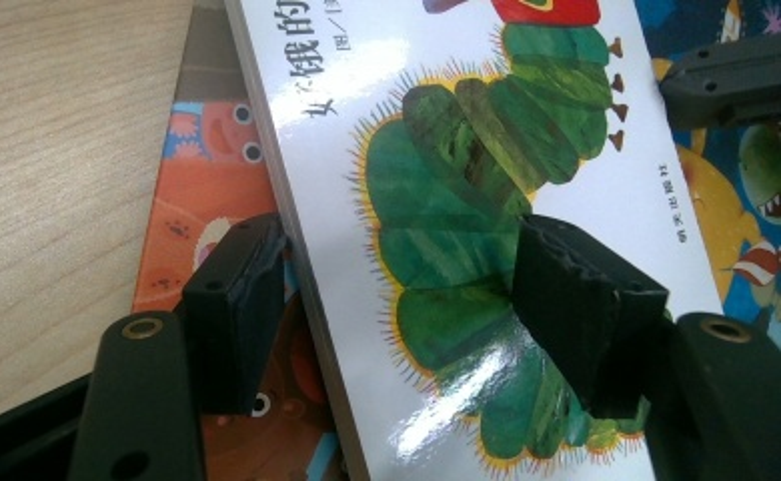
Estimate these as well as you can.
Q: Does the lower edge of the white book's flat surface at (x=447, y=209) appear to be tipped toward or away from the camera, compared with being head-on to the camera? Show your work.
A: Normal (right, down, forward): (0.43, -0.10, -0.90)
Result: toward the camera
